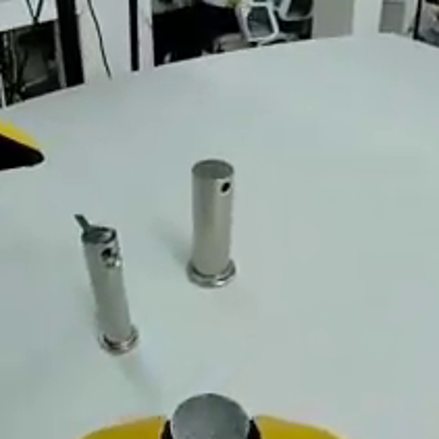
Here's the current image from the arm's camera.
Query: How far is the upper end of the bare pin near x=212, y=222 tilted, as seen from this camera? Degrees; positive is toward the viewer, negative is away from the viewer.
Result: 35
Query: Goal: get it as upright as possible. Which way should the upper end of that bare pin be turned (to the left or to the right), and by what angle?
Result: turn it 1° right
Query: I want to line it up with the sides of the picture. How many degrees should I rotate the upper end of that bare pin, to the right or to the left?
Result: turn it 2° left
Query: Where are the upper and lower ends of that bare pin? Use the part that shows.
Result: x=214, y=159 and x=210, y=285
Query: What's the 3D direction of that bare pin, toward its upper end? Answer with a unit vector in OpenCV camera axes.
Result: (0.03, -0.83, -0.56)
